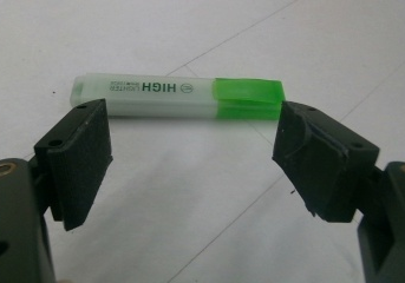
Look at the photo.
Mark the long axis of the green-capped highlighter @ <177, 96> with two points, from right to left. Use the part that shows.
<283, 104> and <71, 90>
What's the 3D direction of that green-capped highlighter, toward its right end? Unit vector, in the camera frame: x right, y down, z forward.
x=0.99, y=0.06, z=0.12
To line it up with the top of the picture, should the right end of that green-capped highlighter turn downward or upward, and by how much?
Turn it 4 degrees up
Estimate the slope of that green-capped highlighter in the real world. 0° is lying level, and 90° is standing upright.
0 degrees
